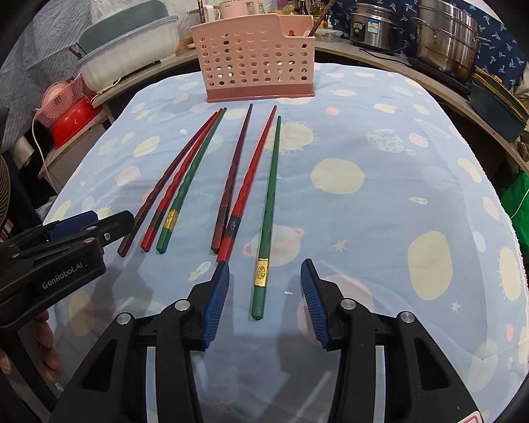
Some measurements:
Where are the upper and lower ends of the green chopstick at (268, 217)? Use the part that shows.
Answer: (279, 116) and (256, 319)
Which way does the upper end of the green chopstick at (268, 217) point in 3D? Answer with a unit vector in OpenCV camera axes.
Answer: (0.10, -0.79, 0.60)
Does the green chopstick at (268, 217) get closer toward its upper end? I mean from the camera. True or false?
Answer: False
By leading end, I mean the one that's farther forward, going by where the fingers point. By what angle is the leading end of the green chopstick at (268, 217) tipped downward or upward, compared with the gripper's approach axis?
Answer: Upward by 39°
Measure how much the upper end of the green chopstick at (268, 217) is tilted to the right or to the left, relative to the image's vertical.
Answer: To the right by 6°
